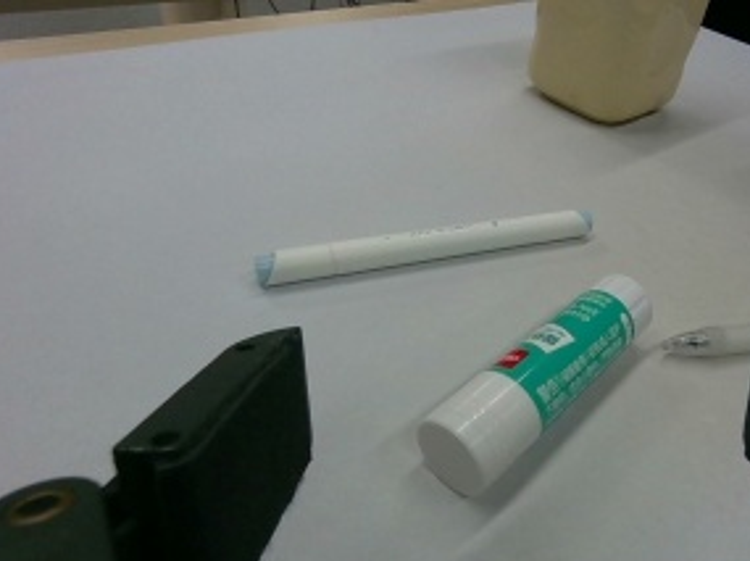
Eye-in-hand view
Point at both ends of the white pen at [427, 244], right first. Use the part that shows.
[591, 220] and [256, 270]
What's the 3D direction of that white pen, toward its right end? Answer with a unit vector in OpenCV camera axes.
x=0.96, y=-0.17, z=0.21
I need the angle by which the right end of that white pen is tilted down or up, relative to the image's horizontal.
up by 9 degrees
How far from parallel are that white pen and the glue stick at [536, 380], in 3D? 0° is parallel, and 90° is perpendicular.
25 degrees
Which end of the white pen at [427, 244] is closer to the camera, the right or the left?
left
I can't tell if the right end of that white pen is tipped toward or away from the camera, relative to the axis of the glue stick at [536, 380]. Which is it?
toward
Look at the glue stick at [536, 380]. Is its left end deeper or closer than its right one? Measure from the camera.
closer
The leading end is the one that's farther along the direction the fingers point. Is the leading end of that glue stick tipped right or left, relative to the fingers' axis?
right
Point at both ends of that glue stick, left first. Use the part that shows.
[432, 473] and [640, 287]
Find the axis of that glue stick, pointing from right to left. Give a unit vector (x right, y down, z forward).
x=-0.76, y=0.44, z=-0.49
